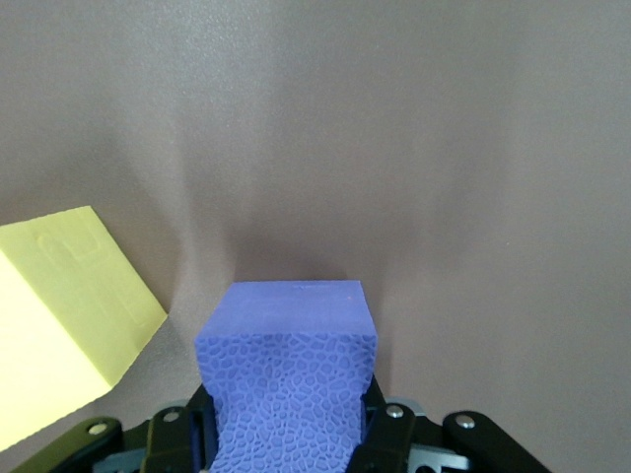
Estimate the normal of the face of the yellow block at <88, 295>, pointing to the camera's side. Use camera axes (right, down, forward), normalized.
(0.86, -0.50, -0.06)

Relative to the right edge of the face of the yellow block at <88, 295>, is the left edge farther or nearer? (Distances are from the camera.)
nearer

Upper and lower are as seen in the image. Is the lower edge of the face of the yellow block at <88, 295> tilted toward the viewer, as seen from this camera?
yes

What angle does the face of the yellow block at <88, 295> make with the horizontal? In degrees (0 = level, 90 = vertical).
89 deg

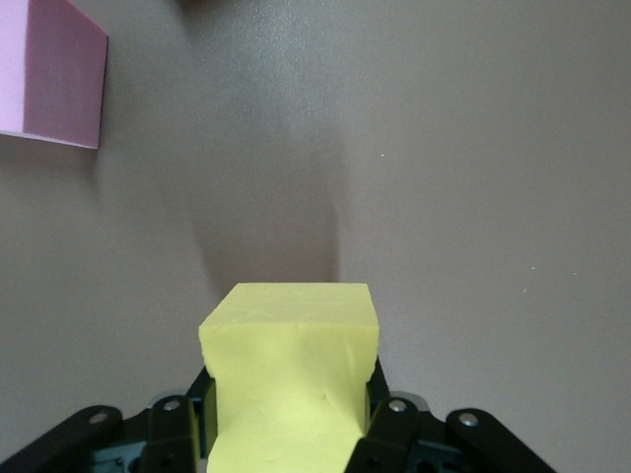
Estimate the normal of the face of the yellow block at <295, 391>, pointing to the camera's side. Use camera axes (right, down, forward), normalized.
(-0.02, 0.14, -0.99)

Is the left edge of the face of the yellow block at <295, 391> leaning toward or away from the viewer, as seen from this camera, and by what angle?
away from the viewer by 4 deg

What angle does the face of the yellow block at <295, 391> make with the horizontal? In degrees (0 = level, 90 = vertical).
5 deg

